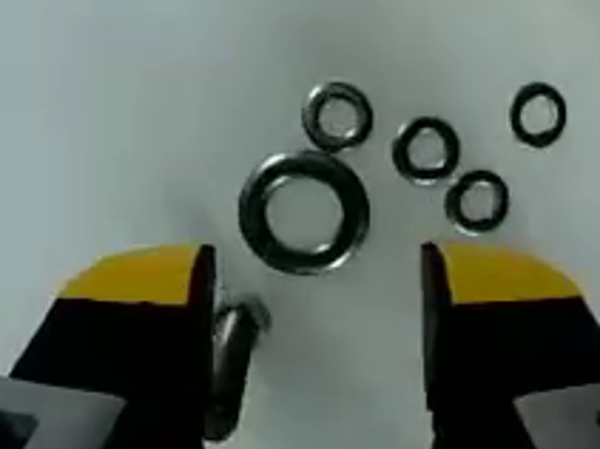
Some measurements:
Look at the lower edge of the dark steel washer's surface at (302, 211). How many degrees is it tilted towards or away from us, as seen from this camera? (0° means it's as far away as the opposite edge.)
Away by 12 degrees
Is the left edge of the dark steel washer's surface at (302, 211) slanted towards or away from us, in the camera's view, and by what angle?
0 degrees
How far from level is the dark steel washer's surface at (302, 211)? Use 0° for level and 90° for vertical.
1 degree
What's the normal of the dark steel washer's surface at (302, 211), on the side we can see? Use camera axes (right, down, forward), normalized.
[0.00, 0.22, -0.97]
